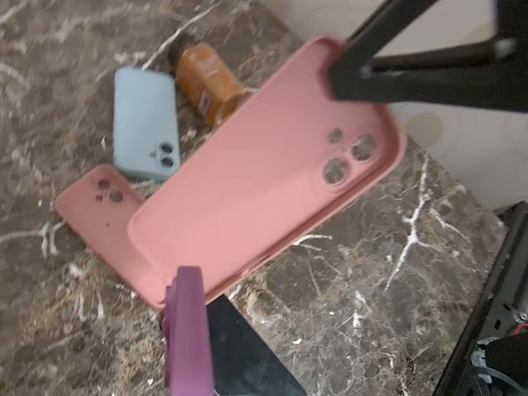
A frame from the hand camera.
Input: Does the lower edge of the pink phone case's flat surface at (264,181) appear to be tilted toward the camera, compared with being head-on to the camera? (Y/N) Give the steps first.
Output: Normal (right, down, forward): [0.16, 0.32, -0.93]
Result: N
